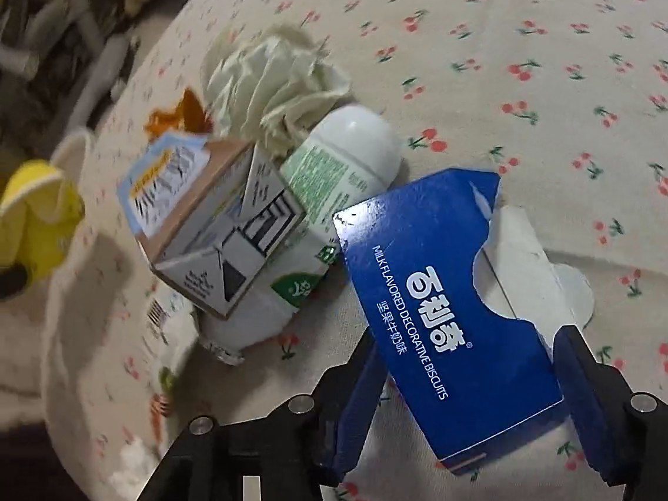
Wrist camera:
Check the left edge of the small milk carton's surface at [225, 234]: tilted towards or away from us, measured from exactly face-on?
Towards us.
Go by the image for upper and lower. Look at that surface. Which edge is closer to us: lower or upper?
The upper edge.
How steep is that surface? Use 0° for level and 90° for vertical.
70°.
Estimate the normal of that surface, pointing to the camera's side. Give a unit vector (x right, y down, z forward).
(0.55, 0.38, -0.74)
